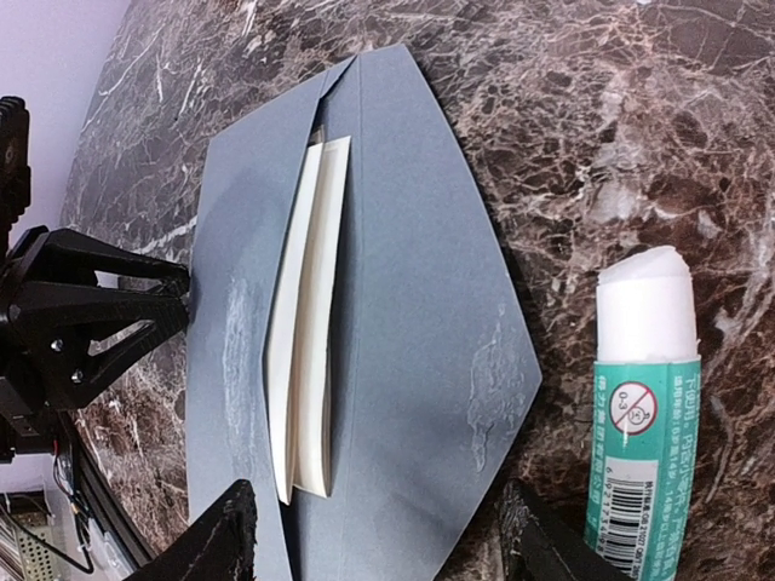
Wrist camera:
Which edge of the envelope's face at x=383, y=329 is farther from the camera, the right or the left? left
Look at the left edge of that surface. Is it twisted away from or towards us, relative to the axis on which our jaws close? away
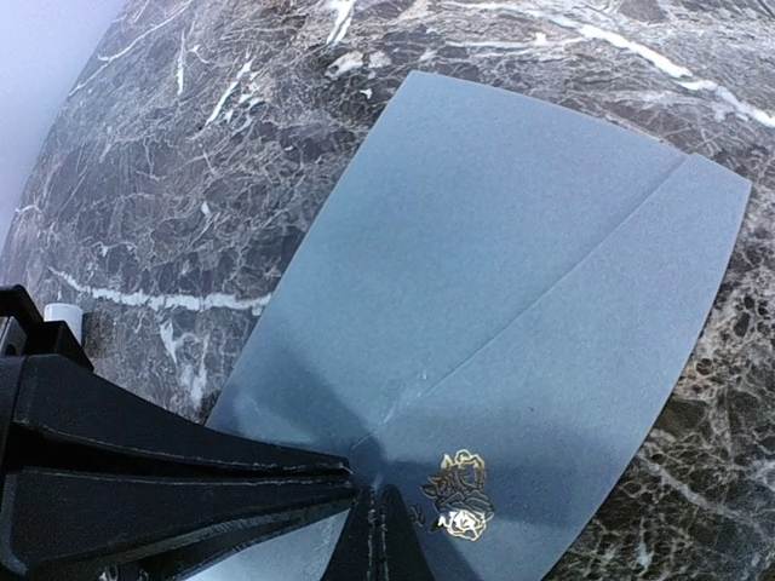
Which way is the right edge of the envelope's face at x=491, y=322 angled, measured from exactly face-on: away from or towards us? towards
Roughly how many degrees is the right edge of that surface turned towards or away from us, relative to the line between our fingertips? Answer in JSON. {"direction": "towards", "degrees": 27}
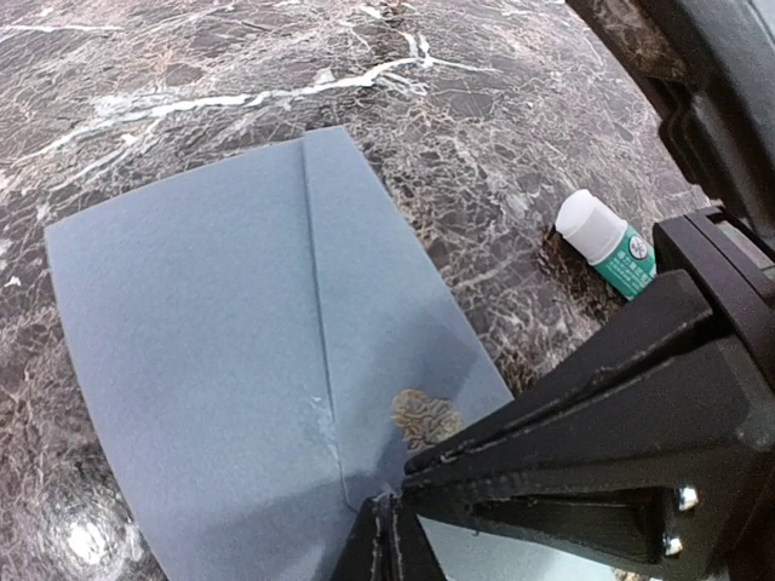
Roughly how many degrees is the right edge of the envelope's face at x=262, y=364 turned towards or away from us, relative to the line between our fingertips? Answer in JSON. {"direction": "away", "degrees": 16}
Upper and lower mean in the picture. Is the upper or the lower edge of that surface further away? upper
